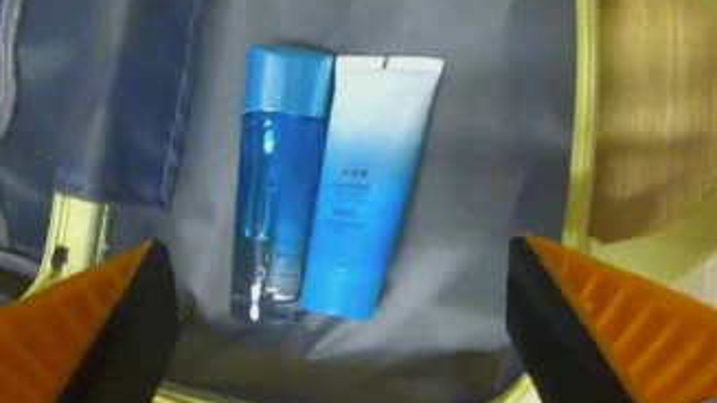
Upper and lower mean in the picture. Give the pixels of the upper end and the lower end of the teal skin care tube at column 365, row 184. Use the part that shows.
column 392, row 52 and column 334, row 316

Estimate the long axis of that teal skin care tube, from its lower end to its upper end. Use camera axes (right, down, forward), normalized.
x=0.18, y=-0.98, z=0.05

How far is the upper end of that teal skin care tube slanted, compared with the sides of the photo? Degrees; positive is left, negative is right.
-12

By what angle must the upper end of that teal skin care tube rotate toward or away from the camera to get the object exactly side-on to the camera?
Turn it 4° toward the camera

